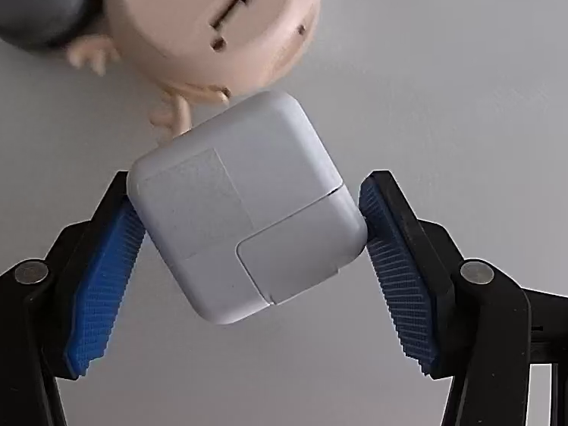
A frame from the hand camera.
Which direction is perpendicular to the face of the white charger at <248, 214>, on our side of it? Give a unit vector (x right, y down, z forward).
x=0.05, y=0.16, z=-0.99
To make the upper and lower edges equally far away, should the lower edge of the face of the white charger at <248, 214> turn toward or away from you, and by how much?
turn it 9° toward me
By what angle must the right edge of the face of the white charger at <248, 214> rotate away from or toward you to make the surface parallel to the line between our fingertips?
turn it 1° away from me
